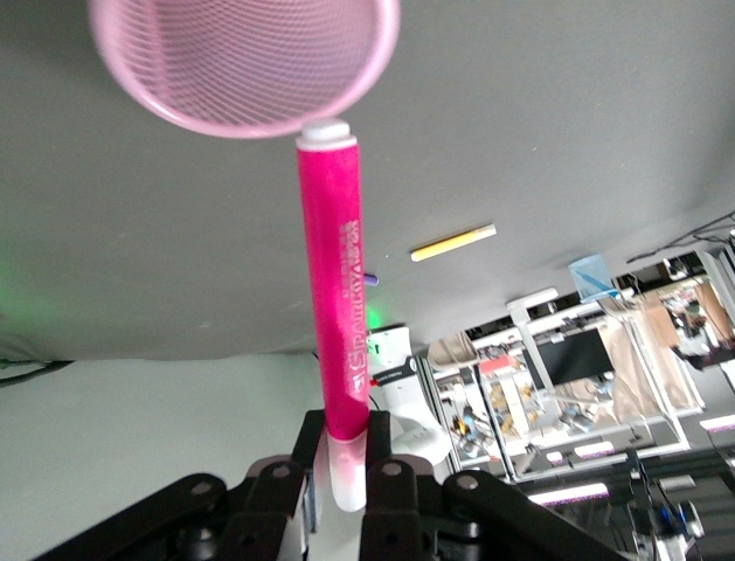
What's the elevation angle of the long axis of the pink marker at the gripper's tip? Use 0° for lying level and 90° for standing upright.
43 degrees
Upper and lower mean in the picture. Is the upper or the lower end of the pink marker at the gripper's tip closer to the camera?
upper
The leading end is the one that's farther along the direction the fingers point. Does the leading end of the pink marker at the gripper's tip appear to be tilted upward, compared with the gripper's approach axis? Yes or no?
no
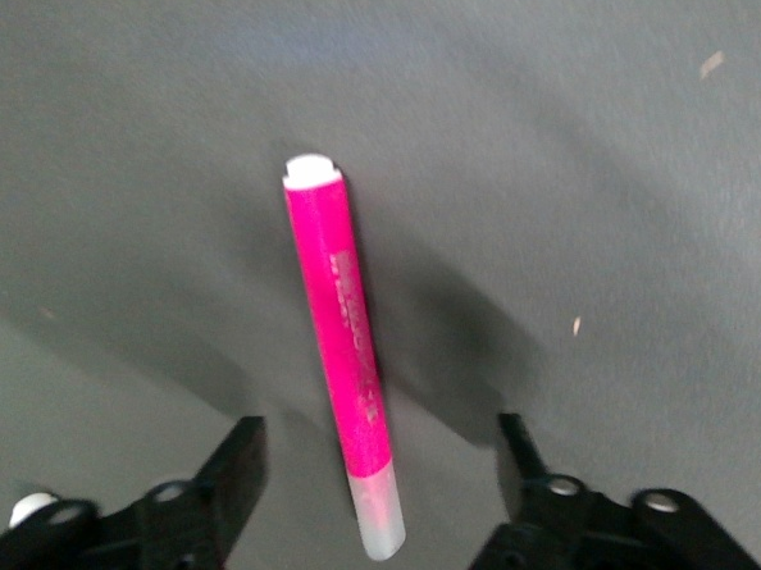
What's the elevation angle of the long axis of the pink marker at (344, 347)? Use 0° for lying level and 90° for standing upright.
1 degree
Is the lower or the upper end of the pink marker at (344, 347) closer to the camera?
upper
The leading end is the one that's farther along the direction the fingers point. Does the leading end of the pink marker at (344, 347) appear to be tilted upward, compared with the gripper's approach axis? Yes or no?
no
